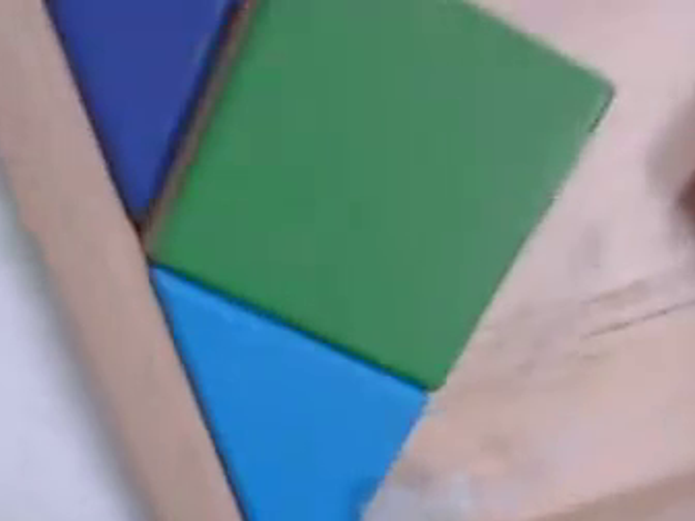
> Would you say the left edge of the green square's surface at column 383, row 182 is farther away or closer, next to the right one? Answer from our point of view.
closer
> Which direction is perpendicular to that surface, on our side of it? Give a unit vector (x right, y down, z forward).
x=0.14, y=0.14, z=-0.98
